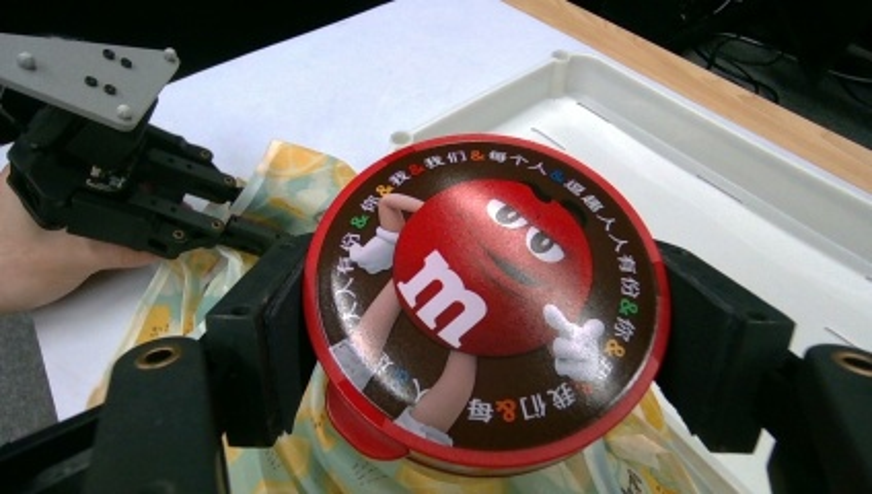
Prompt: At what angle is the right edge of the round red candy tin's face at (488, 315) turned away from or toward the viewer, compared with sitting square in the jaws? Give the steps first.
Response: Normal (right, down, forward): [0.01, -0.49, -0.87]
Line between the fingertips: [1.00, 0.01, 0.01]
Result: 0°

